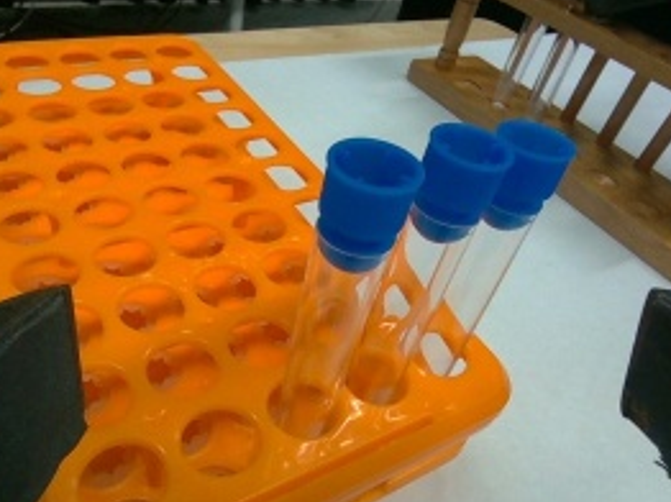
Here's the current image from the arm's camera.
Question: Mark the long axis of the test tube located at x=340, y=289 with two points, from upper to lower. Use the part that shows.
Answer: x=384, y=141 and x=297, y=436

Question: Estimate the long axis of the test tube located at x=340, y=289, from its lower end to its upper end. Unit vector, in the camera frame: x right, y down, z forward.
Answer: x=0.19, y=-0.73, z=-0.66

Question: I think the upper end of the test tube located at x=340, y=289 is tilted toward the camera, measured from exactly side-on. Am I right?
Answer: Yes

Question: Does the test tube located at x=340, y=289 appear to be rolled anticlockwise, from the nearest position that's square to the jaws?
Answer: No

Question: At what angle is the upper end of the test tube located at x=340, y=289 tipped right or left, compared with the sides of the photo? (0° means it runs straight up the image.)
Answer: 17 deg right

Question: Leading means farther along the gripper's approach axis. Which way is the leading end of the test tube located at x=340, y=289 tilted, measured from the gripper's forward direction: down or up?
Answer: Down

